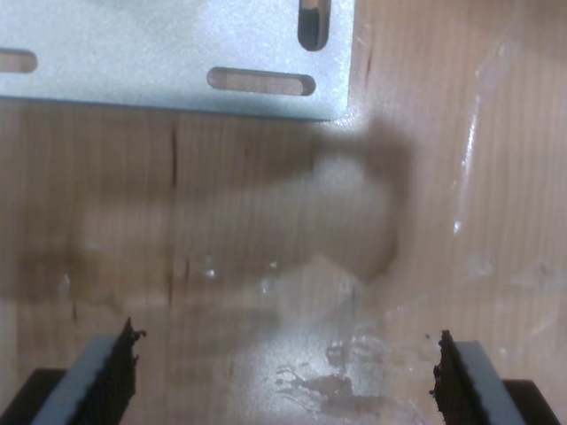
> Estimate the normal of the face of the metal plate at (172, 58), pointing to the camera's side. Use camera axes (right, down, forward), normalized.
(0.17, 0.17, -0.97)
